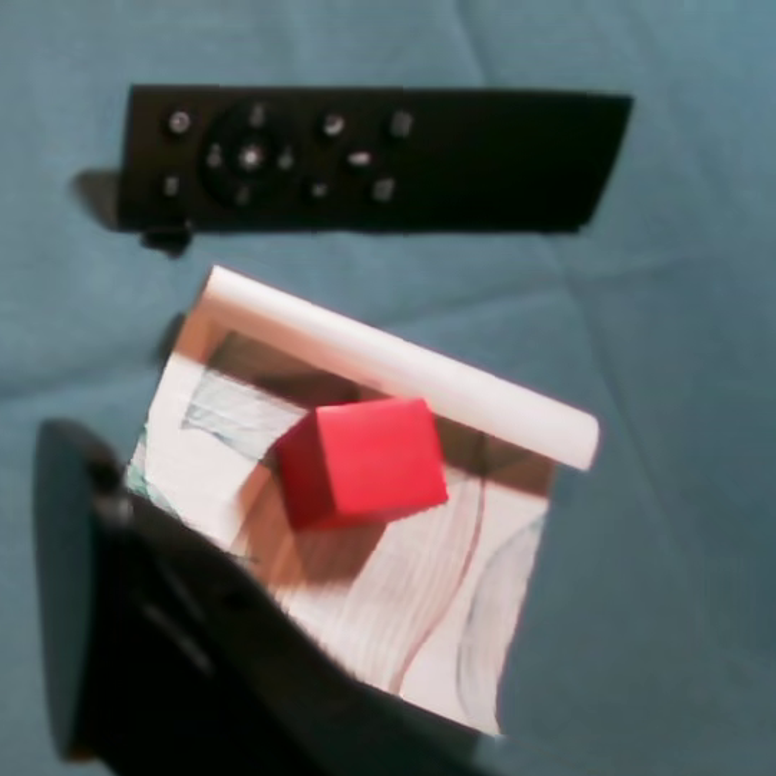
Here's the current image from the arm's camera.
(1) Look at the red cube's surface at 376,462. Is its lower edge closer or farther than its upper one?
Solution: Closer.
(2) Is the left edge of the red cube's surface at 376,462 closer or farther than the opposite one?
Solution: Closer.
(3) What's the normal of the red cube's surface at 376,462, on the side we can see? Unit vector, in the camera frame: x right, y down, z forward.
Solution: [0.43, -0.25, -0.87]
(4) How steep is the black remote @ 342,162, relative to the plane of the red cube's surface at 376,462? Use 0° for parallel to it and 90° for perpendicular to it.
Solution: 3 deg.
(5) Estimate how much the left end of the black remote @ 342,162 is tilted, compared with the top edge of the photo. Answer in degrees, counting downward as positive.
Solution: -1
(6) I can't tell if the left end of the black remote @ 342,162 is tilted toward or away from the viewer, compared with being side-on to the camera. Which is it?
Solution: Toward the viewer.
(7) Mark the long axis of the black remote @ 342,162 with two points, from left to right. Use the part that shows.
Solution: 121,160 and 612,167
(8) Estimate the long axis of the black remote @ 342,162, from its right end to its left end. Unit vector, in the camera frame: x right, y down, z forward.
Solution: [-0.88, -0.04, -0.48]
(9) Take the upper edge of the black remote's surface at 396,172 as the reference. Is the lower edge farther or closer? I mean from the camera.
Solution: Farther.
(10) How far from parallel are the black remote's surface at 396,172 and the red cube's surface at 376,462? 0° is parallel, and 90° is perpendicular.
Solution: 37 deg.
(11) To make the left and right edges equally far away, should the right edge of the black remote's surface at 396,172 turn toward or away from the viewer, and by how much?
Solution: Turn it toward the viewer by 27 deg.
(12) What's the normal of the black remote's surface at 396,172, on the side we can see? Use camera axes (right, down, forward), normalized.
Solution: [0.44, 0.38, -0.81]
